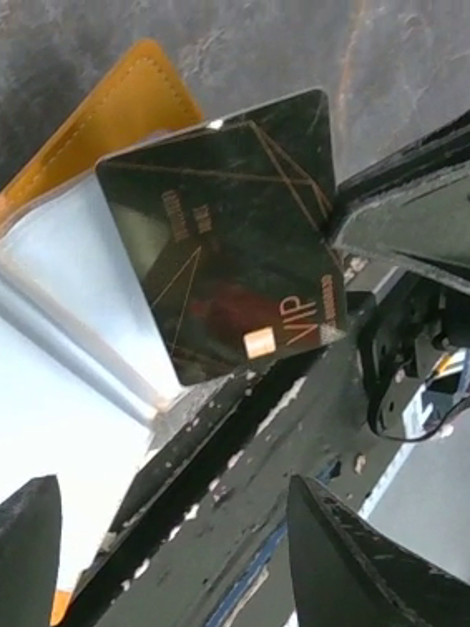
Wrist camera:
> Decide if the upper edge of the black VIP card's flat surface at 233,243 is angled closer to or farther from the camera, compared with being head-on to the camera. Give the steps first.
Normal (right, down, forward): [0.22, 0.61, -0.76]
Result: closer to the camera
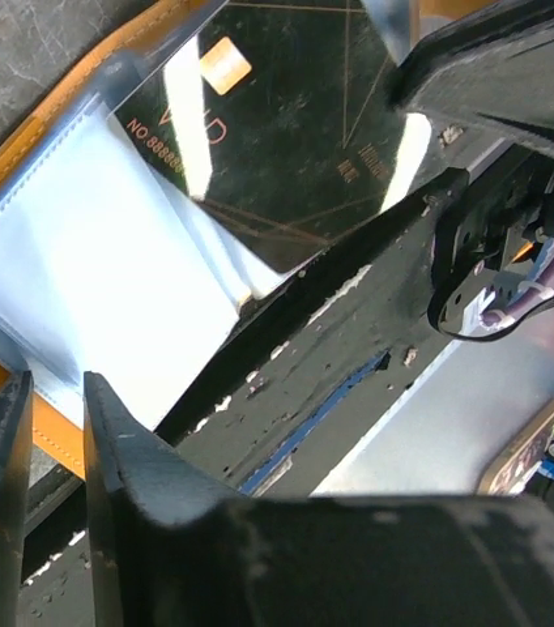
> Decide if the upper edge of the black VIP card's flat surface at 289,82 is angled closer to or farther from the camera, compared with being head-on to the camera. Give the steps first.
Normal (right, down, forward): [0.46, 0.61, -0.65]
Result: closer to the camera
